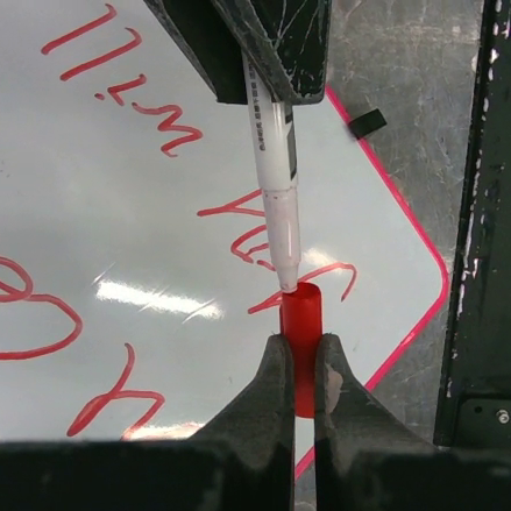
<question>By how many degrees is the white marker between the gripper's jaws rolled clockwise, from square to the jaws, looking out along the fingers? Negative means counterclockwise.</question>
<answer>-5</answer>
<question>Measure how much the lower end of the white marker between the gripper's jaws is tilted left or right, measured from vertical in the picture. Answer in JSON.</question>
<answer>{"direction": "right", "degrees": 7}</answer>
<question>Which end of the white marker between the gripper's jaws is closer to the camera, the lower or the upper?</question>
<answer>upper</answer>
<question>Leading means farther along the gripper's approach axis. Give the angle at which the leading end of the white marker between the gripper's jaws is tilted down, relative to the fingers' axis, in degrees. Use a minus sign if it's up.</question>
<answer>-71</answer>
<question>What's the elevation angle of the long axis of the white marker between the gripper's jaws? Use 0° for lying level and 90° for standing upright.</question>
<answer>16°</answer>
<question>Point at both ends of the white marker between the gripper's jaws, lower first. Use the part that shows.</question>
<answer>291,291 and 261,55</answer>
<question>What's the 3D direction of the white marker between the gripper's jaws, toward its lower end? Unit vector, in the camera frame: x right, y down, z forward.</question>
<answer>x=0.14, y=0.87, z=0.46</answer>
